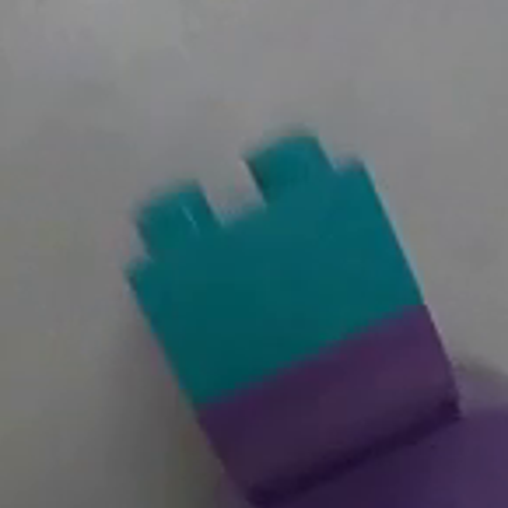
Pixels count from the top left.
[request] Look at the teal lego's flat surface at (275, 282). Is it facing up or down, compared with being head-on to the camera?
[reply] Down
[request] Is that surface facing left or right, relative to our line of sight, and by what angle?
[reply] Right by 2 degrees
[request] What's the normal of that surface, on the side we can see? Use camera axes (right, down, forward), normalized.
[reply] x=0.01, y=0.15, z=-0.99
